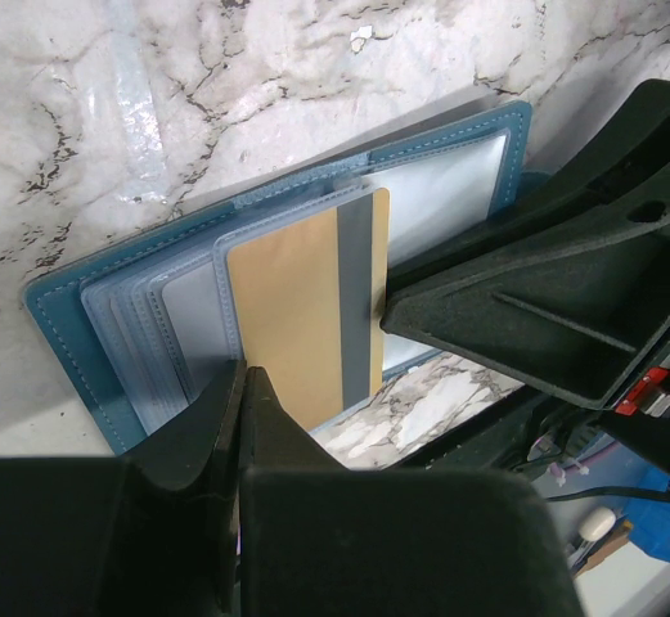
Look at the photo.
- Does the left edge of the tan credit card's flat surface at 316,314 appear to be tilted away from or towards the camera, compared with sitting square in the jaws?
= Towards the camera.
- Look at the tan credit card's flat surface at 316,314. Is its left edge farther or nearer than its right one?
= Nearer.
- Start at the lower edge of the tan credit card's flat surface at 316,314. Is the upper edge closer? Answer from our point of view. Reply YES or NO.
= YES
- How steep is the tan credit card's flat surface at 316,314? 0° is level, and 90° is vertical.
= 2°.
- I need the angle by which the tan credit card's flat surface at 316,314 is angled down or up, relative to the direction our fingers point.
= 16° up.
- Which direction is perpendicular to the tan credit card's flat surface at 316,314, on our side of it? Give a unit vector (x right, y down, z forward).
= (0.59, 0.48, -0.65)
